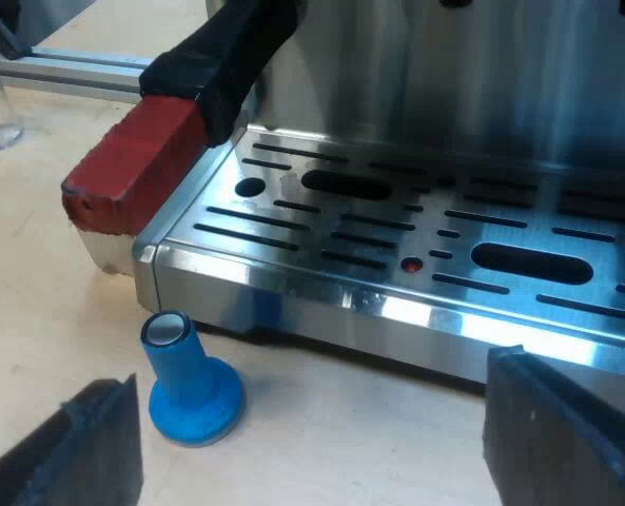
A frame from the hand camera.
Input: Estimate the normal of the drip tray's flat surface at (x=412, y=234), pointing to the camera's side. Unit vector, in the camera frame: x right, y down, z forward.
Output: (-0.13, -0.70, -0.70)
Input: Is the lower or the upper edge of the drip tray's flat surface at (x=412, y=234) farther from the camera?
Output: The upper edge
